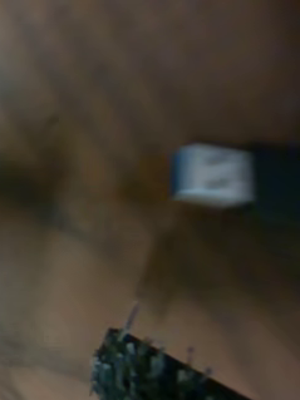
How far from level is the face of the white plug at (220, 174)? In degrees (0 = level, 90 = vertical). 16 deg
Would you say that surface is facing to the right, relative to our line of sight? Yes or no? yes
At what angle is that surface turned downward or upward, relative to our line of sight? 0 deg
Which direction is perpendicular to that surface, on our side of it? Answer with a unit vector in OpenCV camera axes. [0.32, 0.05, -0.95]
